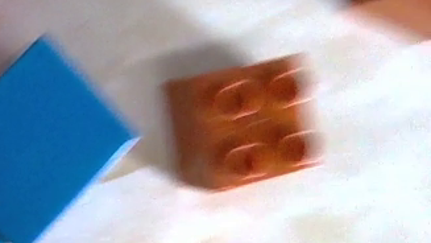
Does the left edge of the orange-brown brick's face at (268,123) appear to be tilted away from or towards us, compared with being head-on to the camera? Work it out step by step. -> Normal (right, down, forward): (0.39, -0.04, -0.92)
Result: Towards.
